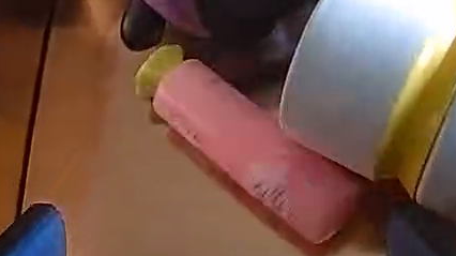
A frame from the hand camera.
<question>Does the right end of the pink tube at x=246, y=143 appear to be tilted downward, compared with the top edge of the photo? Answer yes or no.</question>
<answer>yes</answer>
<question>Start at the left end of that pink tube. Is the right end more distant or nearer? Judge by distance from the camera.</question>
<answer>nearer</answer>
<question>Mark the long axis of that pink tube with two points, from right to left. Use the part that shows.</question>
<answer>x=347, y=224 and x=147, y=61</answer>
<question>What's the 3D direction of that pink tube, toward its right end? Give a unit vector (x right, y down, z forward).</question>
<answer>[0.72, 0.59, -0.36]</answer>
